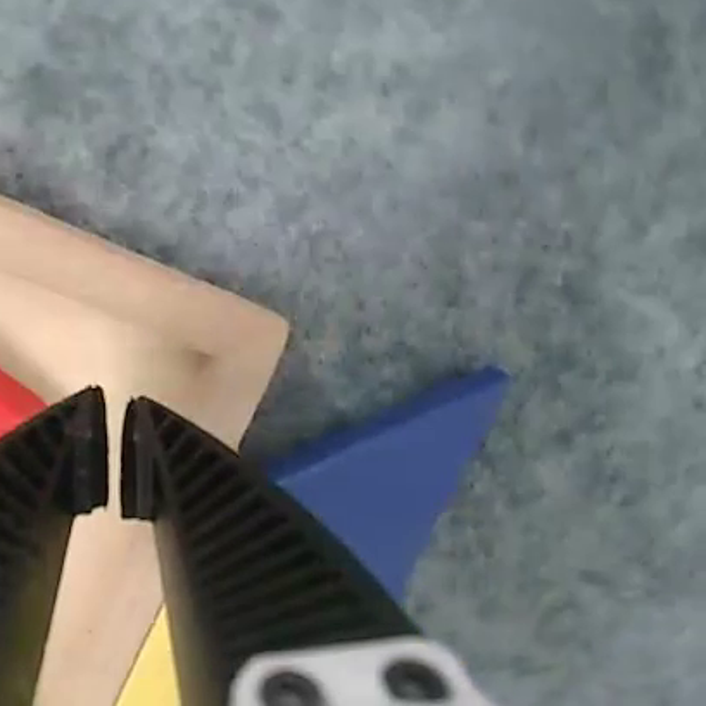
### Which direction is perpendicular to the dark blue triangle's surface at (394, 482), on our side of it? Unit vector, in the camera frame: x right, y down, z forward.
x=0.34, y=0.39, z=-0.86

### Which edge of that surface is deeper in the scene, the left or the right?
right

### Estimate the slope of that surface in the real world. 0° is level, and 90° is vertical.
3 degrees

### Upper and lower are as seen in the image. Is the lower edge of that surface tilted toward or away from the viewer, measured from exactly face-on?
away

